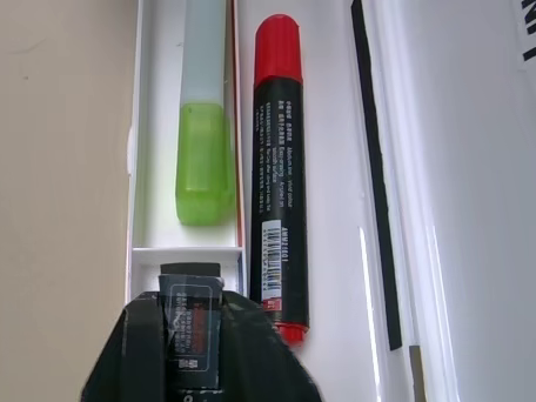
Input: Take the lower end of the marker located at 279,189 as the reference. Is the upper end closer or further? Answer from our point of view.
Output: further
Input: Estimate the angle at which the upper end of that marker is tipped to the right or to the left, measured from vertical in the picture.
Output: 1 degree left
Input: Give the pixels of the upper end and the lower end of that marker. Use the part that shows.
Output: 275,15 and 282,344
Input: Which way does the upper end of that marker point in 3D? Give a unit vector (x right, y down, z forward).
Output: (-0.03, -0.90, 0.44)
